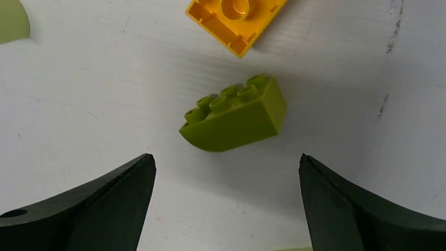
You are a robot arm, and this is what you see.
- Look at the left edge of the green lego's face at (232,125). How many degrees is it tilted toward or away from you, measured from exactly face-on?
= 19 degrees away from me
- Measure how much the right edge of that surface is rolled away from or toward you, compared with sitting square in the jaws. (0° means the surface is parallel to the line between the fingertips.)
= 15 degrees toward me
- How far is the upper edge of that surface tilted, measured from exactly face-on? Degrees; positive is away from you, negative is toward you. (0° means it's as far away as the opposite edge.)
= -29
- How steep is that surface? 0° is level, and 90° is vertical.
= 1 degree
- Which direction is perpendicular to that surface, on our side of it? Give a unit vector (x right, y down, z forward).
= [-0.31, 0.47, -0.83]
